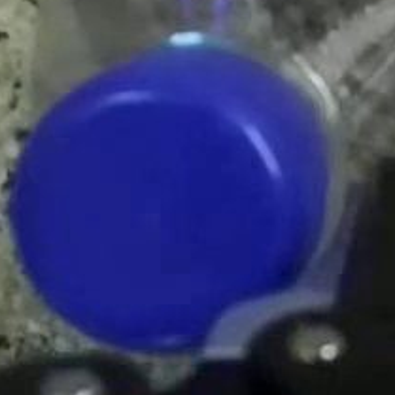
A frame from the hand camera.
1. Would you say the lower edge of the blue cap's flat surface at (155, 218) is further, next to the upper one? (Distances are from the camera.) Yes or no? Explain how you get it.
Normal (right, down, forward): (-0.23, 0.29, -0.93)
Result: yes
